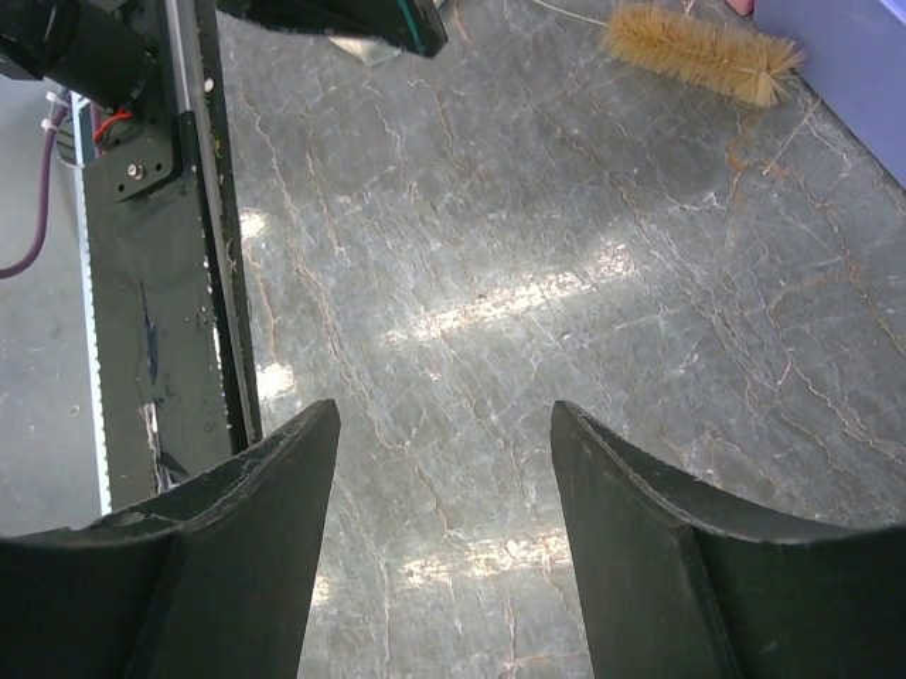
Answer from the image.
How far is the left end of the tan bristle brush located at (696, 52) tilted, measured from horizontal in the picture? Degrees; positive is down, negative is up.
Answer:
-15
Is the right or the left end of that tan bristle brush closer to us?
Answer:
the right end
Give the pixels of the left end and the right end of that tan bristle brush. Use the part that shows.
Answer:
(606, 28) and (792, 77)
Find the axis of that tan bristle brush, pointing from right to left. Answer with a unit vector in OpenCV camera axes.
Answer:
x=-0.72, y=-0.50, z=0.48
